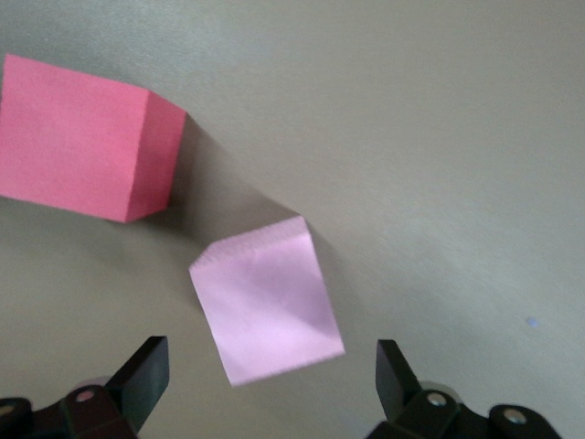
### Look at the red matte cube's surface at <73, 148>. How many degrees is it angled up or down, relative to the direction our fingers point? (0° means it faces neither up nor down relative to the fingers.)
4° down

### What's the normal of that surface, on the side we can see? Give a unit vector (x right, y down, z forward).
(0.05, 0.15, -0.99)

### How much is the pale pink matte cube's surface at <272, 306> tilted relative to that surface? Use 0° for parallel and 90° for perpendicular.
0°

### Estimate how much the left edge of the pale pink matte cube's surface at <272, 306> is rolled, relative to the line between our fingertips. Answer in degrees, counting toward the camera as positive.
3

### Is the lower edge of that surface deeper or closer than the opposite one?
deeper

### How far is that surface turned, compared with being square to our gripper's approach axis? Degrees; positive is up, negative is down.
-5

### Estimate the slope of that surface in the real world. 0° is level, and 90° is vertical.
1°

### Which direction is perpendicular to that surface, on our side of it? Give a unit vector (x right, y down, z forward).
(0.05, 0.15, -0.99)

